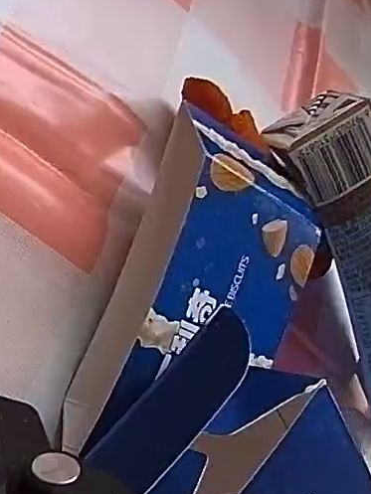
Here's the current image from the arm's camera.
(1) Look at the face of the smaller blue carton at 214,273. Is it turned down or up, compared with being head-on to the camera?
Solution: down
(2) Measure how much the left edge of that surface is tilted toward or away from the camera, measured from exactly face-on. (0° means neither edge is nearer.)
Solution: 41° toward
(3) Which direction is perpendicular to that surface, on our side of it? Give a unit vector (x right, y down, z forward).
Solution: (0.61, 0.11, -0.78)
